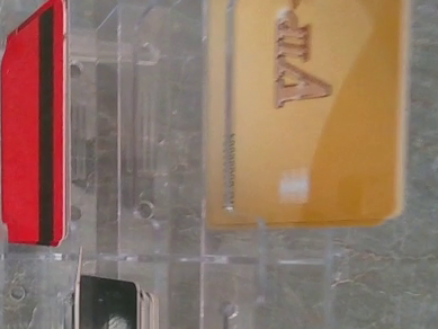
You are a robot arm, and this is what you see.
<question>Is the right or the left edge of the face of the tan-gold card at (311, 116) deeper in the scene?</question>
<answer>left</answer>
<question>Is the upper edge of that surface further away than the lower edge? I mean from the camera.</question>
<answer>yes</answer>
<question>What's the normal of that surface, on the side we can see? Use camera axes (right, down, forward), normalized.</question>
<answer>x=-0.52, y=-0.07, z=-0.85</answer>
